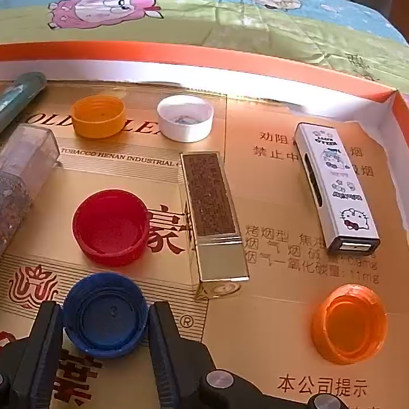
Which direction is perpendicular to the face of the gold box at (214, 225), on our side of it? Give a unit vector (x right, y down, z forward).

[0.09, -0.57, -0.81]

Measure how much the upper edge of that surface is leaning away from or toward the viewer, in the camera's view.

32 degrees away.

